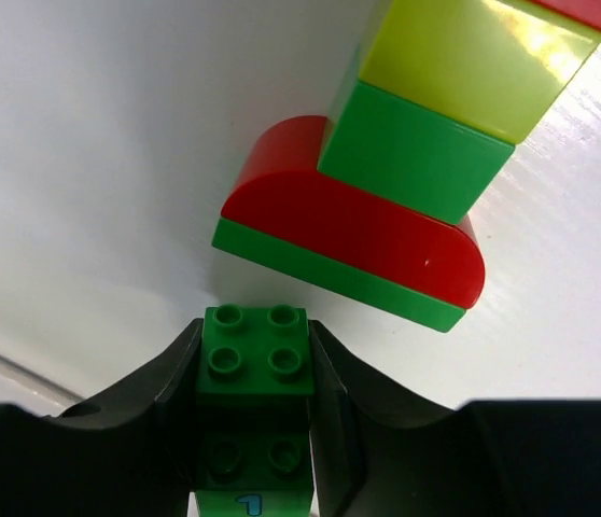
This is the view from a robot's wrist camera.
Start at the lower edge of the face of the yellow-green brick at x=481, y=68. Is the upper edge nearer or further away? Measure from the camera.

Nearer.

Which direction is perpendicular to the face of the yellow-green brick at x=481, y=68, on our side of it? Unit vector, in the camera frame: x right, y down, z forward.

[-0.12, 0.62, -0.78]

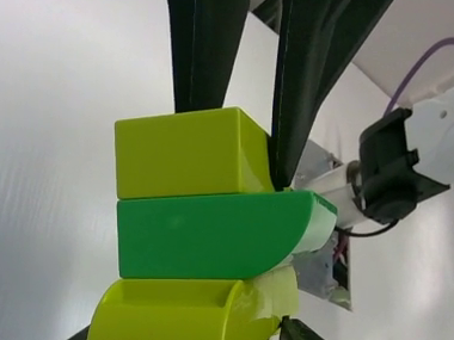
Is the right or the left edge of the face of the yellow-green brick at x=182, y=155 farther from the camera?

Left.

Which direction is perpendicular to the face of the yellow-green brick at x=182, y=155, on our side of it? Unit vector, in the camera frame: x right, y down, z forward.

[-0.25, -0.13, -0.96]

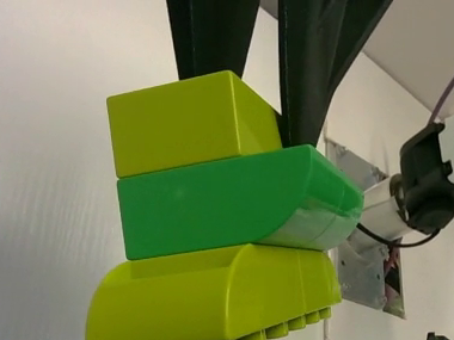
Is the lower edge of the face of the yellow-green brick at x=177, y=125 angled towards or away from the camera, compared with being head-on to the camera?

Towards.

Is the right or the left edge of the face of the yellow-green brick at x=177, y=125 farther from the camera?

Left.

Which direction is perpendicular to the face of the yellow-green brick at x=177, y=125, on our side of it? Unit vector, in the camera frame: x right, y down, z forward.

[-0.38, -0.19, -0.90]

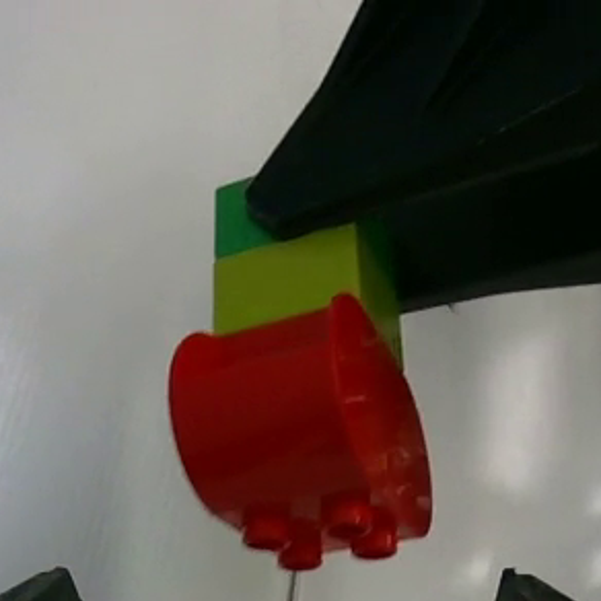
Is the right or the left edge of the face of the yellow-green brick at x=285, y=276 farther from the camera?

Left.

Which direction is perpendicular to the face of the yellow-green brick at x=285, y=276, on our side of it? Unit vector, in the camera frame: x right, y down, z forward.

[-0.31, -0.57, -0.76]

